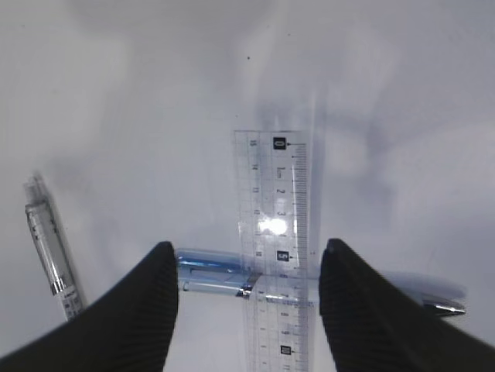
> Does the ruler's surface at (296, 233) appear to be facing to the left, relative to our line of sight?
yes
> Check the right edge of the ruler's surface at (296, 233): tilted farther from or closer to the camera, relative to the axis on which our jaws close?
closer to the camera
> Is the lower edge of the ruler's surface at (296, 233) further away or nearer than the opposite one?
further away
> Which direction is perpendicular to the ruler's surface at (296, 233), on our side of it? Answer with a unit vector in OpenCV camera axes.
x=-0.32, y=0.40, z=-0.86
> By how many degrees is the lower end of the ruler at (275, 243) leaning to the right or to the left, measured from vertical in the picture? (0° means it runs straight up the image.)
to the right by 2°
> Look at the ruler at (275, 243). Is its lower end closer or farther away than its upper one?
farther away
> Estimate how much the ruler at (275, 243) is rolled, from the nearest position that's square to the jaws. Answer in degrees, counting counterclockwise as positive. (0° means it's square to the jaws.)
4
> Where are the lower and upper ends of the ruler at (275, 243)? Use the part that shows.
(280, 371) and (270, 130)
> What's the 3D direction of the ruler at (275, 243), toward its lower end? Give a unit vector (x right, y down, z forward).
x=0.06, y=0.91, z=0.40
